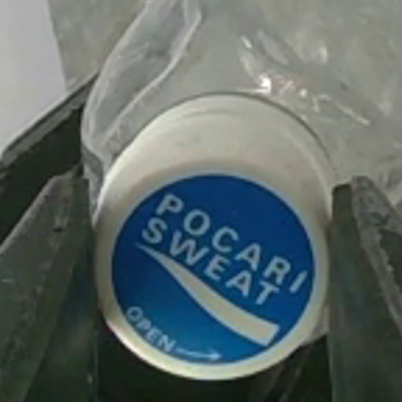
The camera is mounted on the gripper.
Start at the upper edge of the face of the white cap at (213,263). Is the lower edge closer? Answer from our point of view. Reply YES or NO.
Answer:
NO
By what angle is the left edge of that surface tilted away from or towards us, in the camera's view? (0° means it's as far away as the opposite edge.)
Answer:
towards by 3 deg
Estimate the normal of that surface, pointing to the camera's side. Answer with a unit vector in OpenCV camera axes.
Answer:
x=0.03, y=0.51, z=-0.86
